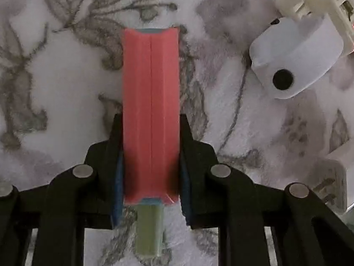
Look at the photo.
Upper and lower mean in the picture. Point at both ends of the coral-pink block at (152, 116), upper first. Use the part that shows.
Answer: (154, 27) and (149, 204)
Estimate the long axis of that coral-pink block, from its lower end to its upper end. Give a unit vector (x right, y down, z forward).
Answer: [0.03, -0.99, -0.13]
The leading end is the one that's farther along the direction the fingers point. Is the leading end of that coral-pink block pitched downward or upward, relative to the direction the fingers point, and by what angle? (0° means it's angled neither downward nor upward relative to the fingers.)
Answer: up by 65°
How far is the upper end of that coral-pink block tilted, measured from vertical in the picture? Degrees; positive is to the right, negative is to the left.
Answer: 2
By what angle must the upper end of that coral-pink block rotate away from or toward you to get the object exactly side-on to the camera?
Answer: turn it away from me by 4°
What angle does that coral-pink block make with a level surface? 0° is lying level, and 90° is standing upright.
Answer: 3°
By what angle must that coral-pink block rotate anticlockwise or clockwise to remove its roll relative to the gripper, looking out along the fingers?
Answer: turn it anticlockwise by 2°
